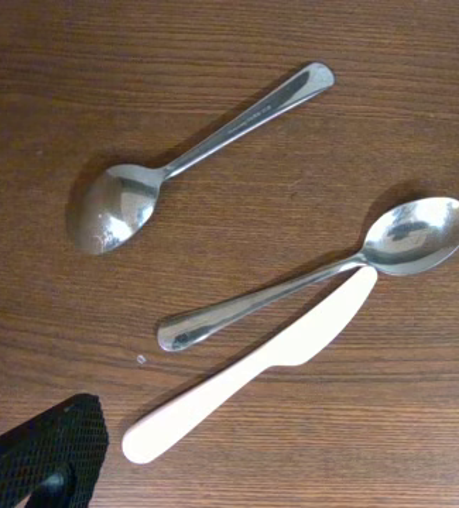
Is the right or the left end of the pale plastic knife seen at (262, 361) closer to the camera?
the right end
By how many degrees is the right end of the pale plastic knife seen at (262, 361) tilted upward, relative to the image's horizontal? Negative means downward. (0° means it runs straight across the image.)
33
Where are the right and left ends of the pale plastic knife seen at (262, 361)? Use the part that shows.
(383, 281) and (123, 453)
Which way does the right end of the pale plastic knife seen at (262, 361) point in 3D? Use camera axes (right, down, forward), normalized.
(0.83, -0.54, -0.09)
